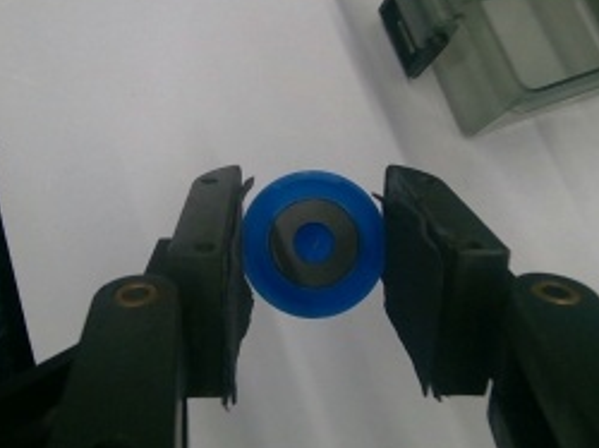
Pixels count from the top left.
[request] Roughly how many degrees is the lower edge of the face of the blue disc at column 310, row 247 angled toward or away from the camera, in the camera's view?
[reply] away by 10°
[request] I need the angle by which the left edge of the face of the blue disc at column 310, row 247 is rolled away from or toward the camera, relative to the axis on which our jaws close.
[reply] 0°
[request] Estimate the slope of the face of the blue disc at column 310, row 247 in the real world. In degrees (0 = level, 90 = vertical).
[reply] 16°
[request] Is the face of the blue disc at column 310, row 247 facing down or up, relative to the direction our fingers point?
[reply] up
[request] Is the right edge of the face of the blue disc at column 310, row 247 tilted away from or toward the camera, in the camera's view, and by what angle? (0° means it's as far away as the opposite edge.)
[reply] away by 5°
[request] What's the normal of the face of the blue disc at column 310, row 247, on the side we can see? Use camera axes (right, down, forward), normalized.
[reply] x=0.07, y=0.13, z=-0.99
